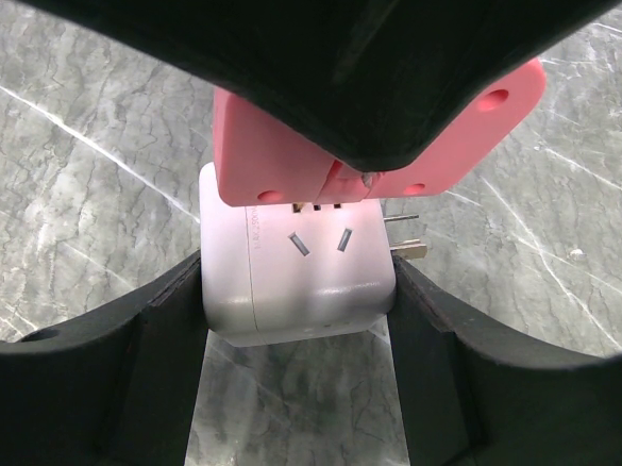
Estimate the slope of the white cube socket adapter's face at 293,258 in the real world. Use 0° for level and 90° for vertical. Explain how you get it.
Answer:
Normal (right, down, forward): [0.05, -0.34, -0.94]
Up: [0.02, -0.35, -0.94]
Result: 2 degrees
